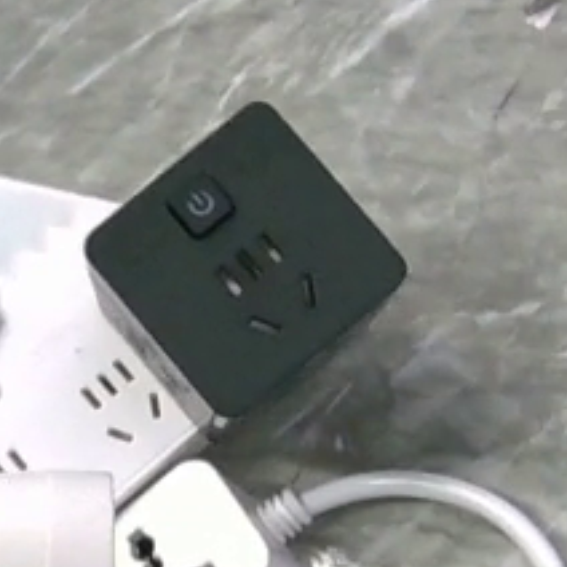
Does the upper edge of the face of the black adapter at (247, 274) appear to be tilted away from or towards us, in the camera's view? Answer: away from us
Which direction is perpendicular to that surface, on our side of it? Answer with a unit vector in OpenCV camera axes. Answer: x=-0.06, y=-0.37, z=-0.93
